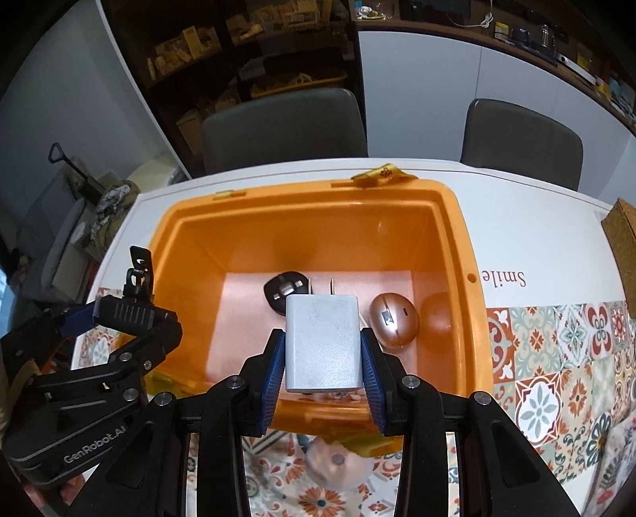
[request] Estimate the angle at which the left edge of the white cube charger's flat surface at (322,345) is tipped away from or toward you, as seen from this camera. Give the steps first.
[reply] Normal (right, down, forward): (0.01, -0.39, -0.92)
Result: toward by 2 degrees
